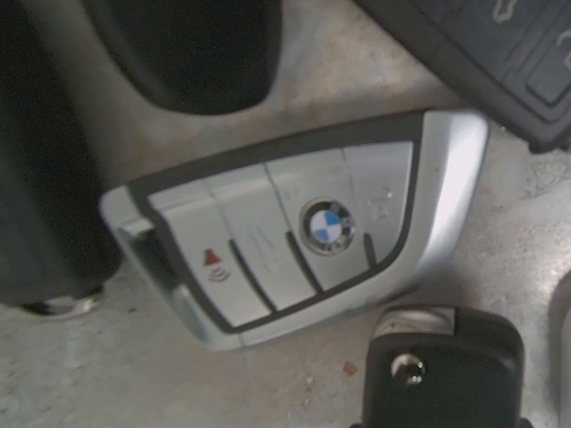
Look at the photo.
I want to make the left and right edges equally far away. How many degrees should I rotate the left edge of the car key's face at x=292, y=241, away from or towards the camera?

Turn it towards the camera by 24°

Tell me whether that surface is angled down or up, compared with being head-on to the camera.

Down

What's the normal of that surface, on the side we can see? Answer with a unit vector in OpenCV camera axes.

(-0.39, 0.31, -0.87)

